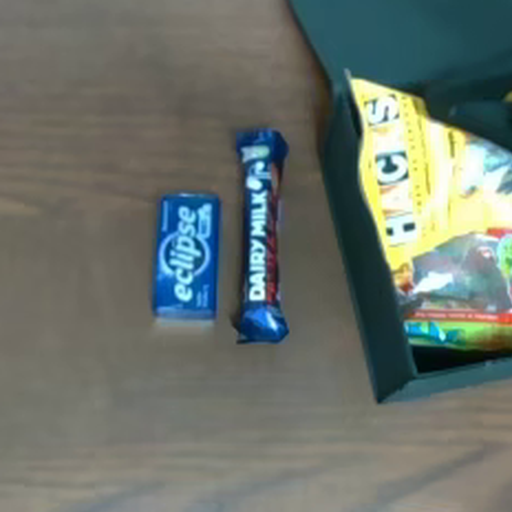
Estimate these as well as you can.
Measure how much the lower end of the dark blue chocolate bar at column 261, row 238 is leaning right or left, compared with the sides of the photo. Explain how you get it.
Ends: lower column 260, row 343; upper column 262, row 128
Result: 1 degree left
